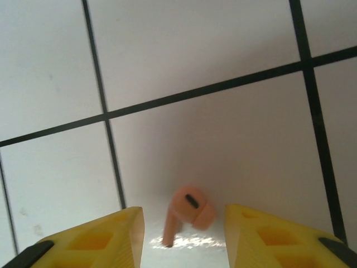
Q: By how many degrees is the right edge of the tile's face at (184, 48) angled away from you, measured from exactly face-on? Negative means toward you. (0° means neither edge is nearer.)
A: -20
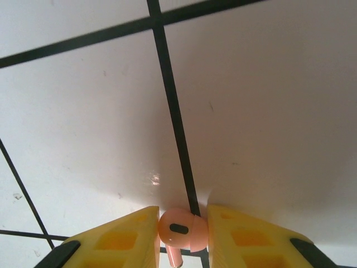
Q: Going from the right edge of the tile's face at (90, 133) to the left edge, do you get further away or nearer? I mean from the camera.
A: Further away.
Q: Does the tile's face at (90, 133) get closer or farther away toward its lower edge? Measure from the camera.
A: Farther away.
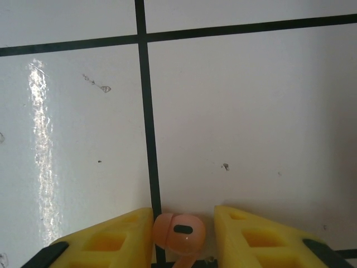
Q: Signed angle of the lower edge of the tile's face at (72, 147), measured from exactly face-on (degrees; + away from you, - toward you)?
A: 4
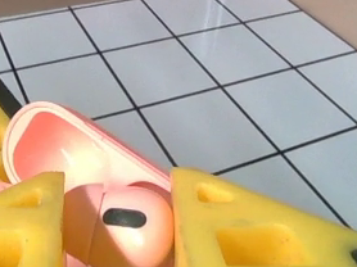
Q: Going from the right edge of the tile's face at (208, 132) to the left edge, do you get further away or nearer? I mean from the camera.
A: Nearer.
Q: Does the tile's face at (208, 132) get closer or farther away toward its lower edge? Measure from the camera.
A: Closer.
